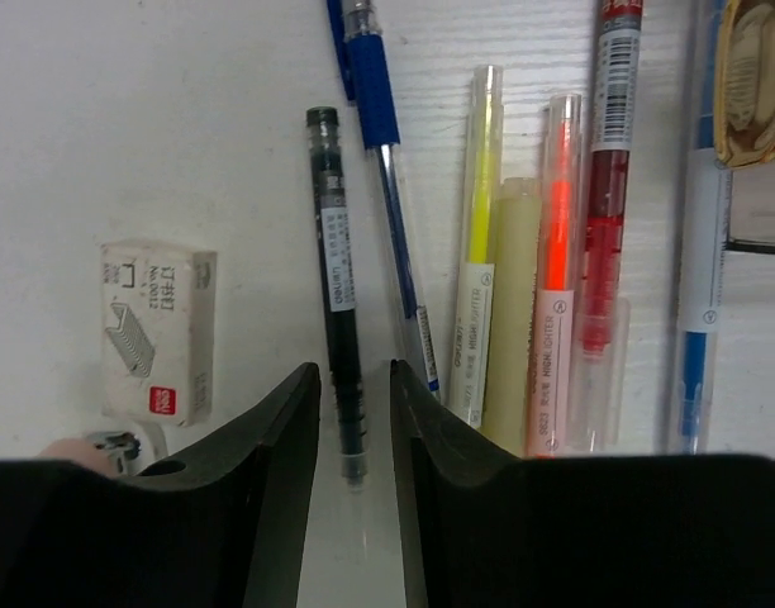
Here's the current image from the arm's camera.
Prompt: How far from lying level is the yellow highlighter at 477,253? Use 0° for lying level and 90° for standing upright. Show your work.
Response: Ends: upper 487,66; lower 466,426
Axis, lower to upper (right, down, forward): (0.04, -0.99, -0.13)
Up: (-0.11, 0.13, -0.98)
Result: 0°

